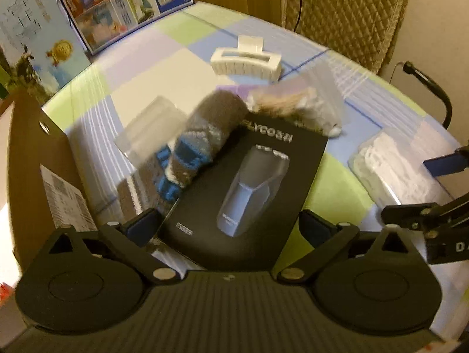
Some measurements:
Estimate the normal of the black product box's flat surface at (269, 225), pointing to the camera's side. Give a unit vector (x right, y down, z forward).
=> x=-0.08, y=-0.38, z=-0.92
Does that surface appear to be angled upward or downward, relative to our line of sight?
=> Up.
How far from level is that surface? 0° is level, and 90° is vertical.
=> 3 degrees.
